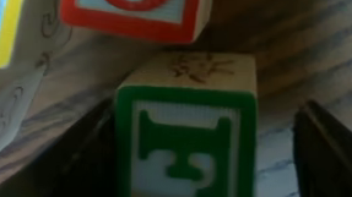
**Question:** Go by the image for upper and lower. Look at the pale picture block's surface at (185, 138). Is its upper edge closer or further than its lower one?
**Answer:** closer

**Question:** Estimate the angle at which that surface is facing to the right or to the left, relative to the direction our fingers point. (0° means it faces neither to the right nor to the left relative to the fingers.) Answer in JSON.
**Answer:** {"direction": "left", "degrees": 4}

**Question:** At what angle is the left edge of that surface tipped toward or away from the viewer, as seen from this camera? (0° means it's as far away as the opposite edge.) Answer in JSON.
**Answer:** {"direction": "away", "degrees": 8}

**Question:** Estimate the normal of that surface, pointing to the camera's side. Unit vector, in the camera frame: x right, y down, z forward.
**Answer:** (-0.14, 0.36, -0.92)

